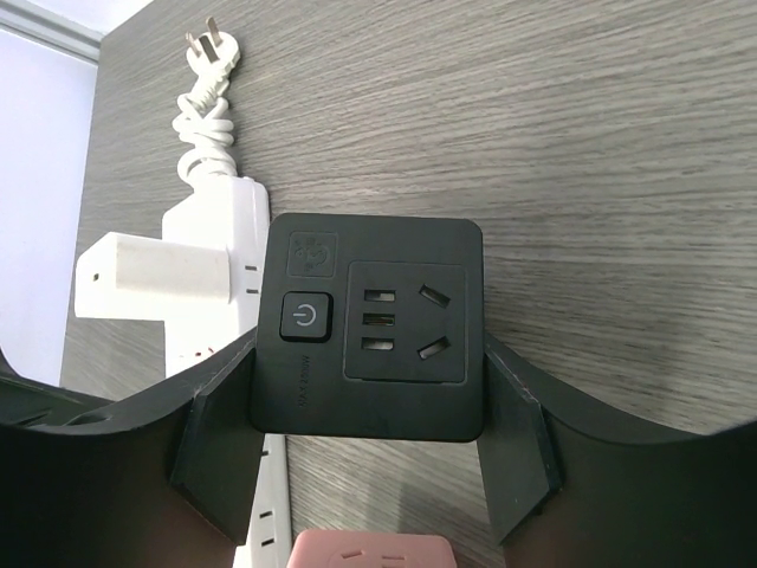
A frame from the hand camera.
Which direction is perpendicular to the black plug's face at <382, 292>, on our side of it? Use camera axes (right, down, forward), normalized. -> [-0.02, -0.24, -0.97]
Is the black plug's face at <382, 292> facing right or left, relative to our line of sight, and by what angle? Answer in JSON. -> {"direction": "left", "degrees": 1}
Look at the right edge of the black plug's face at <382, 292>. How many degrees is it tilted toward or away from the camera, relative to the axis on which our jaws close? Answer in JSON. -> {"direction": "toward", "degrees": 1}
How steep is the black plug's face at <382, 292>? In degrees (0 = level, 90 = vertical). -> 41°
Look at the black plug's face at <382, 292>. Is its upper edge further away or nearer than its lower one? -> Further away
